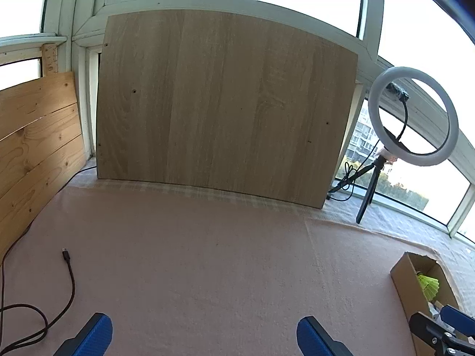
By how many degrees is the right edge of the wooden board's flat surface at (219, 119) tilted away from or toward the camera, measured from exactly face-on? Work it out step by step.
Normal (right, down, forward): x=0.08, y=0.29, z=-0.95
Result: away from the camera by 1°
